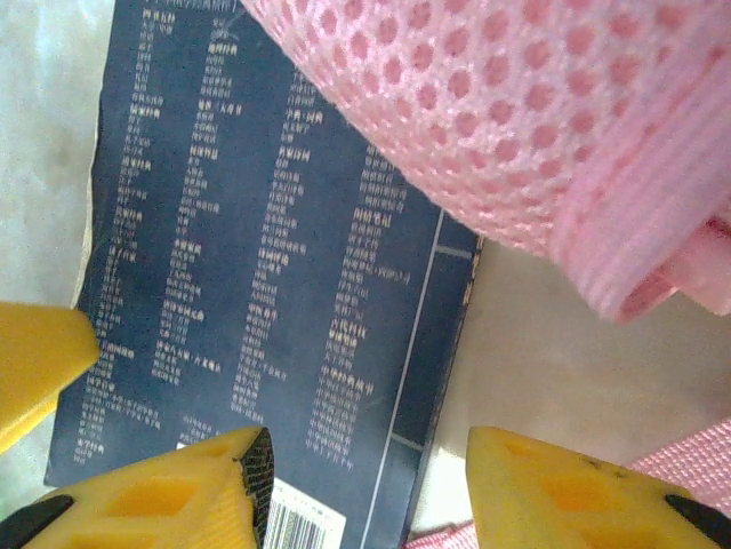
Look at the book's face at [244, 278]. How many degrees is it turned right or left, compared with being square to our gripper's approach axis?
Left by 22°.
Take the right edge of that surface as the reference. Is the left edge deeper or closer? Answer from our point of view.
Deeper.
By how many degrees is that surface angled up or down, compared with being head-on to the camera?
Down by 3°.
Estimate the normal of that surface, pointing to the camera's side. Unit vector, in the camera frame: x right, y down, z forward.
(-0.34, 0.03, -0.94)
